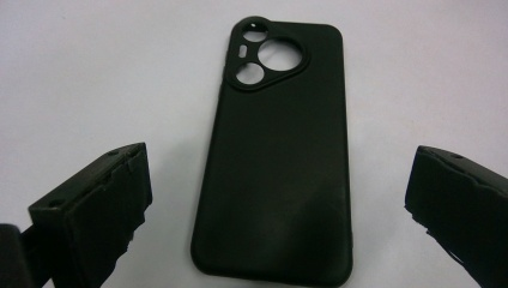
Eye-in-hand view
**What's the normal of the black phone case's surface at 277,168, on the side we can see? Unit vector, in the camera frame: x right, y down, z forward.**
x=-0.03, y=-0.40, z=-0.92

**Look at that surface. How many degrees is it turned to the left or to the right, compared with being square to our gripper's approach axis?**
Left by 2 degrees

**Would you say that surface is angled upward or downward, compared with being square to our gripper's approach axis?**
Up

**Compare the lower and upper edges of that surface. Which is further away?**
Upper

